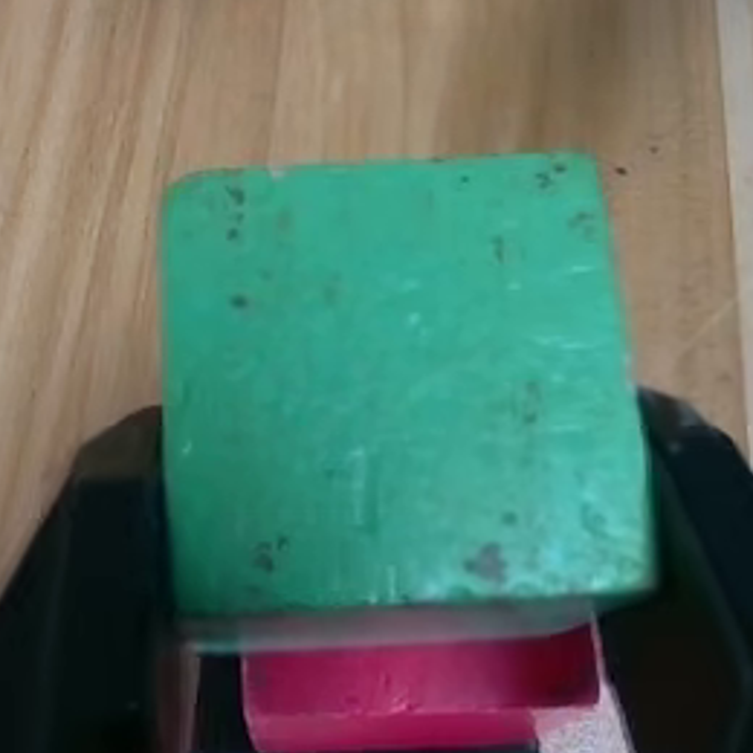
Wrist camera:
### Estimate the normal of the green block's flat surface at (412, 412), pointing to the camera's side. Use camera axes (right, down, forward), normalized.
[0.04, -0.32, -0.95]

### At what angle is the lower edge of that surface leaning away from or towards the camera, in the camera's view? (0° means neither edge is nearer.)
towards the camera by 17 deg

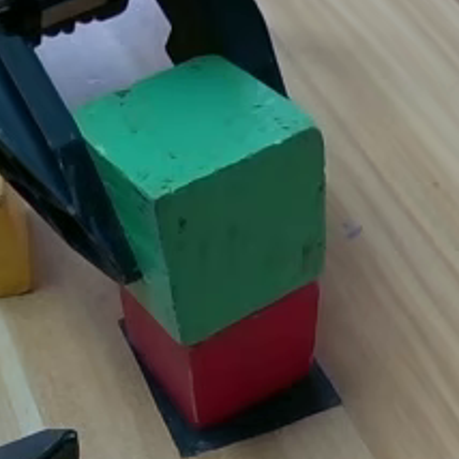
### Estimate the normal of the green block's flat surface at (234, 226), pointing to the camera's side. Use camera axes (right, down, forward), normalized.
[0.54, 0.47, -0.70]

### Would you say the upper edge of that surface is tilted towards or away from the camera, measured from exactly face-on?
towards the camera

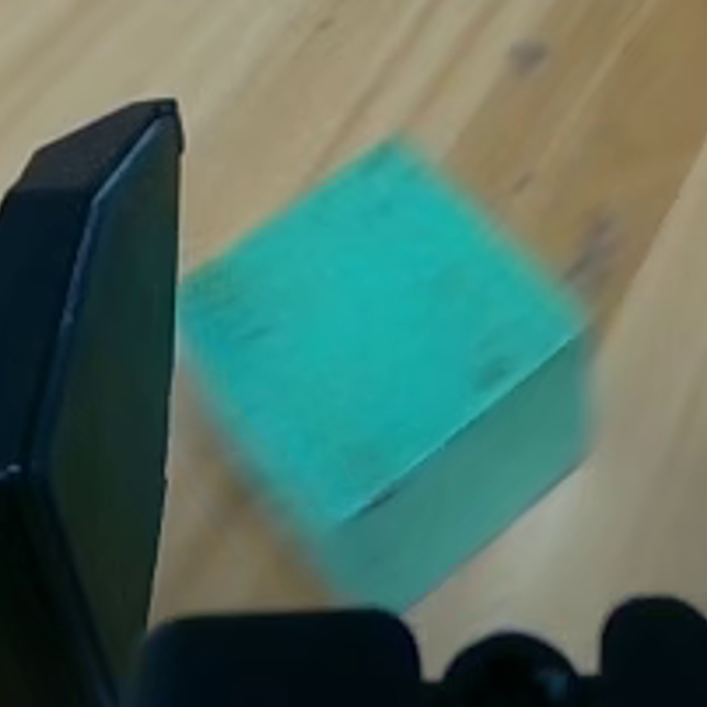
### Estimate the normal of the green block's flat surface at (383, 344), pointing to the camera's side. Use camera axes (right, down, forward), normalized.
[-0.13, -0.45, -0.89]

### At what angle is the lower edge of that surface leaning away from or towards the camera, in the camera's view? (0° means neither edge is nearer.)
towards the camera by 27 deg

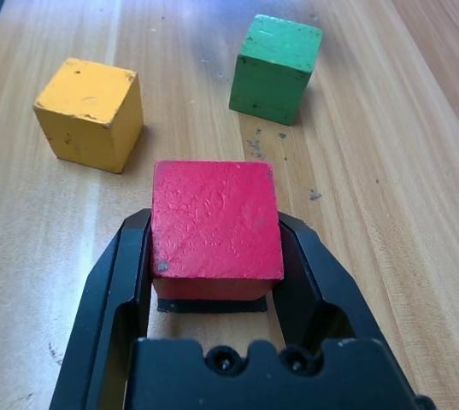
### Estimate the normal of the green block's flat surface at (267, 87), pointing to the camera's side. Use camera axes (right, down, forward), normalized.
[-0.24, 0.77, -0.59]

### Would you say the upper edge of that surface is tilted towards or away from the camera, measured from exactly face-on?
towards the camera

